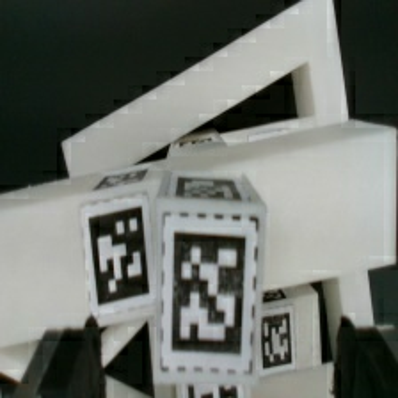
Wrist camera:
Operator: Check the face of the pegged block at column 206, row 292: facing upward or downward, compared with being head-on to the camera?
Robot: Down
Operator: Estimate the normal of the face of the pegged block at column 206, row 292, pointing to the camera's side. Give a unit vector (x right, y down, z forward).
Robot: [-0.02, 0.18, -0.98]
